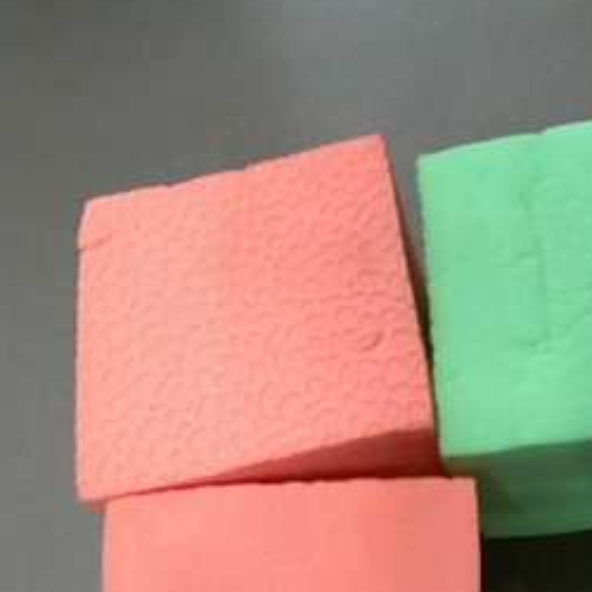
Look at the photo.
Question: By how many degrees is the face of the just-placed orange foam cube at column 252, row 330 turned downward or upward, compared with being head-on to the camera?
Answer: 27° upward.

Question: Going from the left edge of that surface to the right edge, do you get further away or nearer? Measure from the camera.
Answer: Nearer.

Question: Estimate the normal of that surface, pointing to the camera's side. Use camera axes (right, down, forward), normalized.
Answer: [-0.24, -0.46, -0.85]

